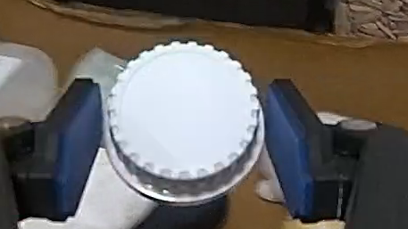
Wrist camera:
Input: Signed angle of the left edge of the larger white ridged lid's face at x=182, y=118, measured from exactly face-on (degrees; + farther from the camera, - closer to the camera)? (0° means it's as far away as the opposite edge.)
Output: 3
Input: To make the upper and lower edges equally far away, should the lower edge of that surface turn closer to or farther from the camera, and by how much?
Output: turn it 25 degrees farther from the camera
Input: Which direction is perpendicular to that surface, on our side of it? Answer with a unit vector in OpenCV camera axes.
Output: [-0.01, -0.43, -0.90]
